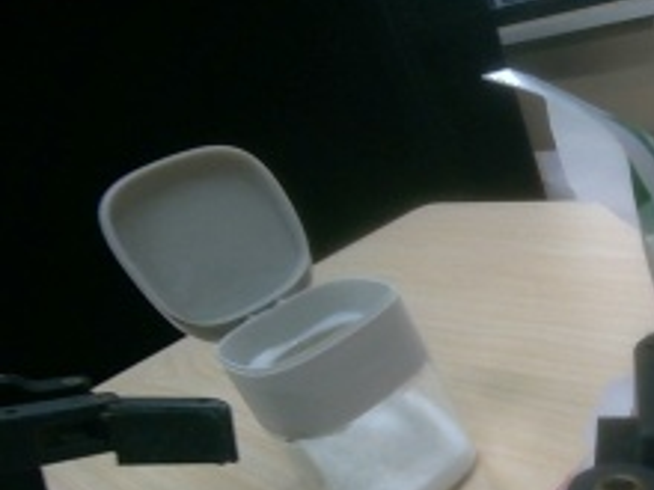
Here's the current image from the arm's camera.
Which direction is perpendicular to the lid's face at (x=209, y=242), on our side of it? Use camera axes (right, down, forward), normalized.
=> (0.48, 0.04, -0.88)
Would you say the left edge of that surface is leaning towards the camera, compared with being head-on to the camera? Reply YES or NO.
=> YES
